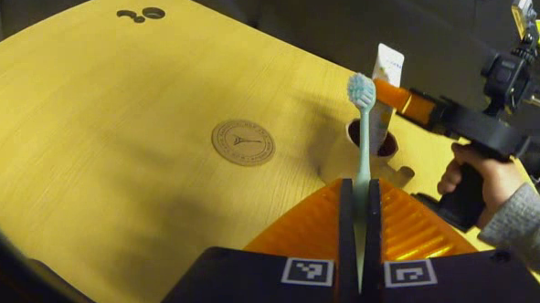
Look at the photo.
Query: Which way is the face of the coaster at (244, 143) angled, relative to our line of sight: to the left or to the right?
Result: Right
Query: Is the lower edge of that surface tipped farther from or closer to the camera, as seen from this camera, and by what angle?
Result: 37° closer
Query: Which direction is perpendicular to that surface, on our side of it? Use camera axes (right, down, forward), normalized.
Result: (0.27, -0.58, -0.77)
